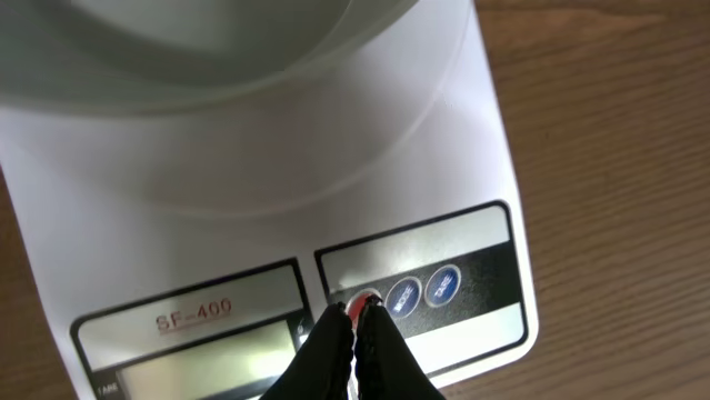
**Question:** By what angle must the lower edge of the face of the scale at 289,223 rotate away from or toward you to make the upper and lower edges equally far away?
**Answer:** Turn it 9° toward me

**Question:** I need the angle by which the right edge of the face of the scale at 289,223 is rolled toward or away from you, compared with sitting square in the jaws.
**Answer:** 10° away from me

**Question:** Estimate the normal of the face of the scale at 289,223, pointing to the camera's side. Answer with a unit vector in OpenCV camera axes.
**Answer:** [0.17, 0.10, -0.98]

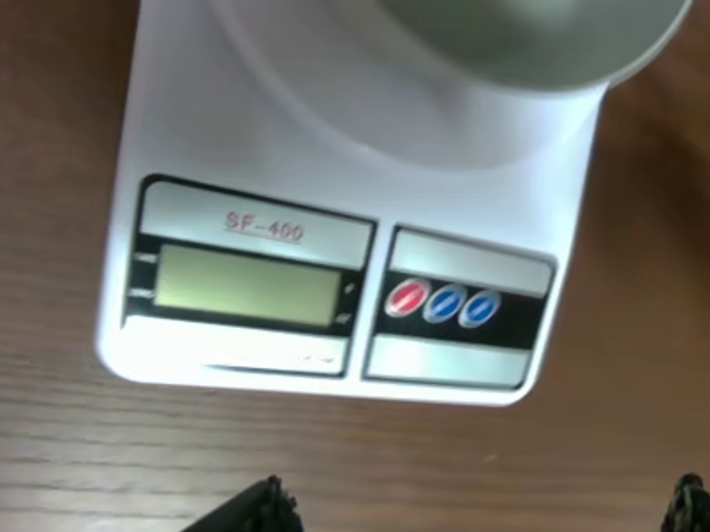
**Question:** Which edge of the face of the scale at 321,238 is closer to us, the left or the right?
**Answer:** The left edge

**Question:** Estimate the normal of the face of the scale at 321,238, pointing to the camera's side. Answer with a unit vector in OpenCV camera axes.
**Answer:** [0.25, 0.18, -0.95]

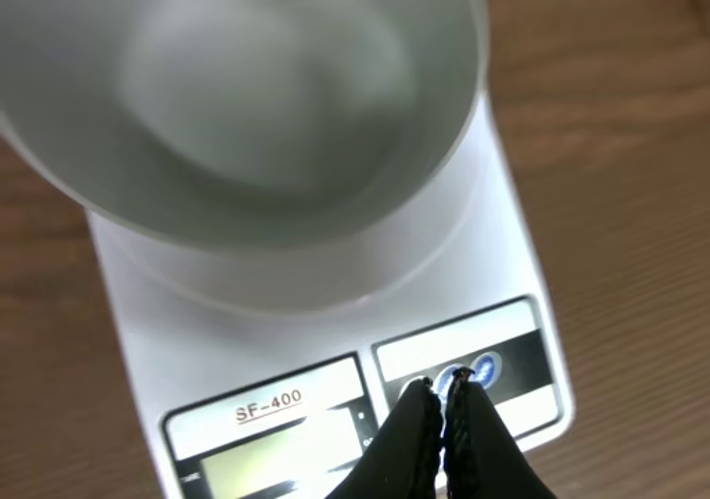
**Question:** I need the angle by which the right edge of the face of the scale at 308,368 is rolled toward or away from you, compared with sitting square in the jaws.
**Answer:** 14° away from me

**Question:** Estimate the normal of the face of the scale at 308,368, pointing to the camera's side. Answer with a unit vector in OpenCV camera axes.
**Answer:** [0.05, -0.05, -1.00]

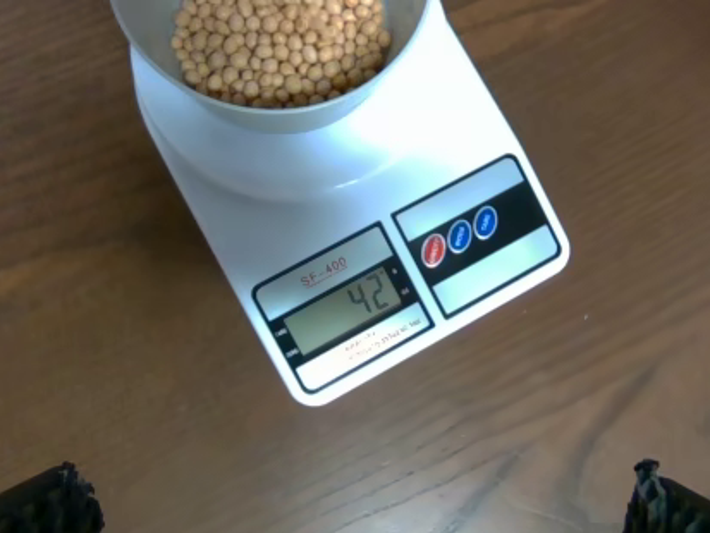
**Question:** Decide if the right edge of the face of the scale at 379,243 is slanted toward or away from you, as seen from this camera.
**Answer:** Away from me

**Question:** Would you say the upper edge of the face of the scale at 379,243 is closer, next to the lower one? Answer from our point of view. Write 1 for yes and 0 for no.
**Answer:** 0

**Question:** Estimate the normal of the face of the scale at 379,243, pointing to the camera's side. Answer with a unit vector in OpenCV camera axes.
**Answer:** [0.12, -0.10, -0.99]

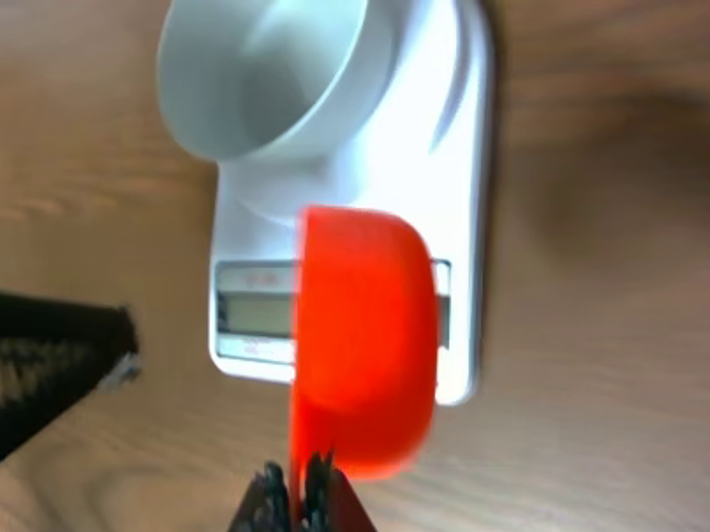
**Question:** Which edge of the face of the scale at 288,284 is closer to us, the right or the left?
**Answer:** The right edge

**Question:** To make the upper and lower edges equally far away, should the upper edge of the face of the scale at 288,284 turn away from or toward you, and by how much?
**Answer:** Turn it 3° toward me

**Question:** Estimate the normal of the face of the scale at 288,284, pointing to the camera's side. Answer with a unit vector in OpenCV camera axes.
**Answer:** [-0.49, -0.07, -0.87]

